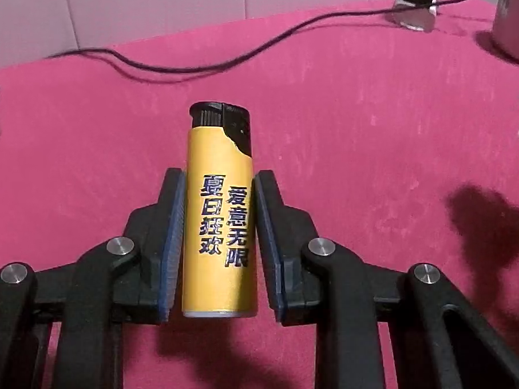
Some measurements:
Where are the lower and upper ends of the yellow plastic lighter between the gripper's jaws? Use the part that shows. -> (x=219, y=318) and (x=216, y=101)
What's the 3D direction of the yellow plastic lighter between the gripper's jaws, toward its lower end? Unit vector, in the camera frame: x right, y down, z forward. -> (0.07, 0.94, -0.33)
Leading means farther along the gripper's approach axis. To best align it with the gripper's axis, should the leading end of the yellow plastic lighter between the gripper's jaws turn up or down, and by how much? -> turn it down by 40 degrees
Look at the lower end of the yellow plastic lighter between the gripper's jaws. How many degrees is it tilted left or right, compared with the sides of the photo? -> right by 1 degree
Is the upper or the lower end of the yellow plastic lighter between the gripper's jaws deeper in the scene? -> upper
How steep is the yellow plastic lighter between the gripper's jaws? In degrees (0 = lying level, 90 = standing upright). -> 20 degrees
